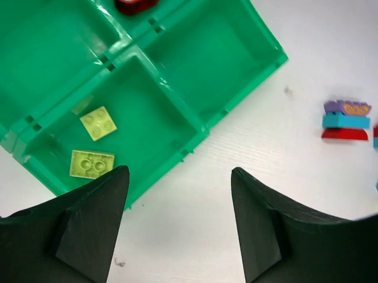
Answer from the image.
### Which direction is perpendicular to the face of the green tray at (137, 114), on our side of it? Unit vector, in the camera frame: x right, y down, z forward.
[0.26, 0.04, -0.97]

